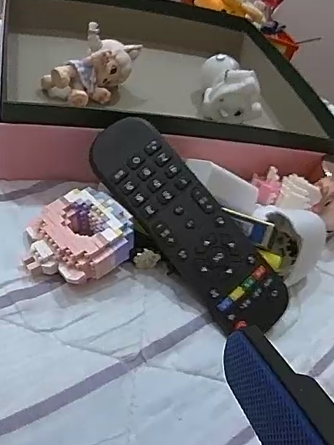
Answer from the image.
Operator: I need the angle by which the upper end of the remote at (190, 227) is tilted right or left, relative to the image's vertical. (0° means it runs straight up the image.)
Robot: 39 deg left.
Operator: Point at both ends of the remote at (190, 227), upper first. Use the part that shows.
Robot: (106, 128) and (268, 329)
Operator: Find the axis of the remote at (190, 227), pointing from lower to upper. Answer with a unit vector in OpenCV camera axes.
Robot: x=-0.64, y=-0.77, z=0.03
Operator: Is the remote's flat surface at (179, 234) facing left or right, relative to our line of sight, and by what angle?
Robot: 7 deg right.
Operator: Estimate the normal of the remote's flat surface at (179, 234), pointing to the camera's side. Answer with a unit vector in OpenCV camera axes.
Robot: x=0.10, y=-0.12, z=-0.99
